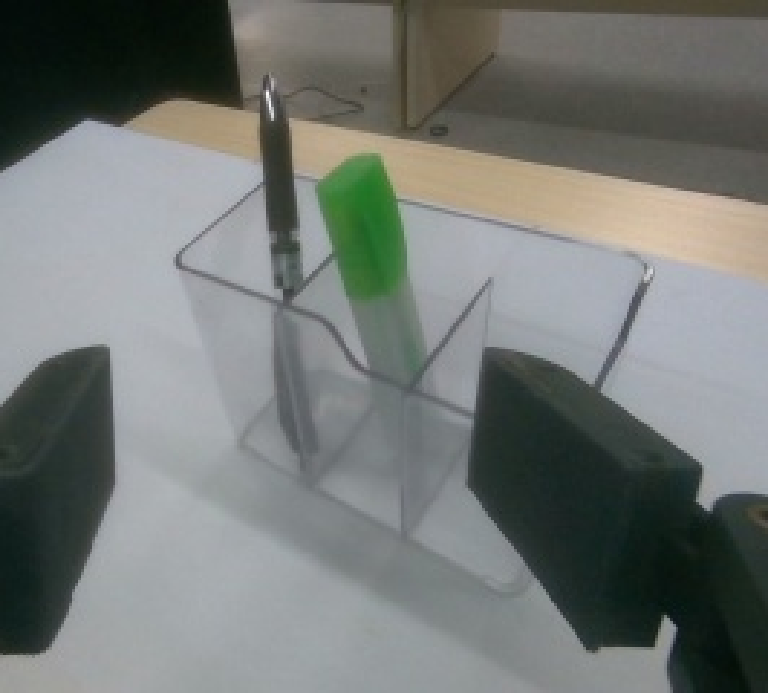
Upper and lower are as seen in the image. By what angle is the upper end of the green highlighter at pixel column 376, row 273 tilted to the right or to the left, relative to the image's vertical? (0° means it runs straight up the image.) to the left by 12 degrees
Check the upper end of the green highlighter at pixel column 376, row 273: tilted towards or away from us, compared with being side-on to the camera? towards us
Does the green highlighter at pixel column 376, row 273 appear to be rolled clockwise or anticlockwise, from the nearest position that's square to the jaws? anticlockwise
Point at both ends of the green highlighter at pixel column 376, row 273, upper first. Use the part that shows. column 350, row 157 and column 400, row 386
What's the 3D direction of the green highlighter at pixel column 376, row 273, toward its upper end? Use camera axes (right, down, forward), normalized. (-0.18, -0.83, -0.53)
